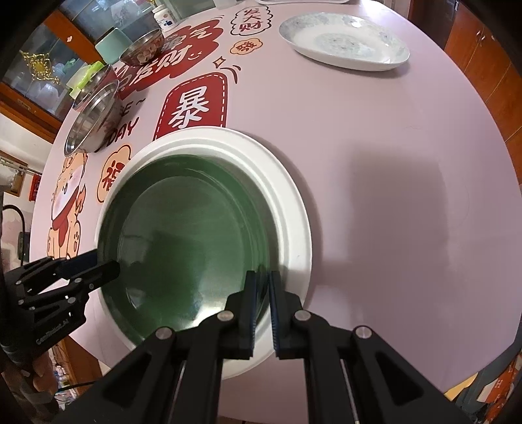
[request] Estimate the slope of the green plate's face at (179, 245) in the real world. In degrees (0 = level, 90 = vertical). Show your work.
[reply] Normal (right, down, forward): (-0.20, -0.22, -0.96)
Up: (-0.20, -0.25, -0.95)
Result: 2°
